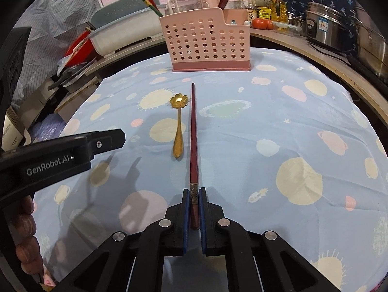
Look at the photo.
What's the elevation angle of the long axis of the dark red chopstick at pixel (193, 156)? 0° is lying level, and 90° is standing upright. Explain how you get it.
Ends: lower (195, 229); upper (193, 82)
Axis, upper to lower (right, down, forward): [0.01, 0.73, -0.68]
Up: [-0.17, -0.64, -0.75]
Result: 2 degrees
